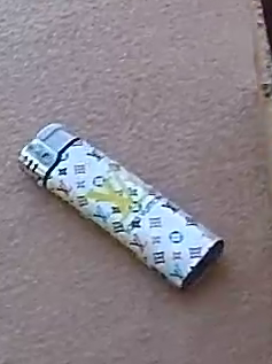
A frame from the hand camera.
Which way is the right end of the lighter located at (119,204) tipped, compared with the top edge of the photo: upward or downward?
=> downward
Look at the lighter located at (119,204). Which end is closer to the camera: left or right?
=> the right end
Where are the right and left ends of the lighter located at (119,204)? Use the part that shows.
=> (206,274) and (29,137)
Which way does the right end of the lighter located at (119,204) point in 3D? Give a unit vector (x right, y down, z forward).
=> x=0.73, y=0.51, z=-0.46
